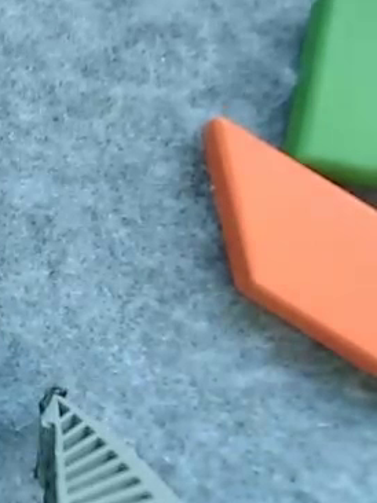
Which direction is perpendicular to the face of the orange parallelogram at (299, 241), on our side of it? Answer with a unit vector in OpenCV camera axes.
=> [0.25, -0.14, -0.96]
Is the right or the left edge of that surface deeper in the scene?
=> Right
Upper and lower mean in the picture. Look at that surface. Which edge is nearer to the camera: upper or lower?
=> Lower
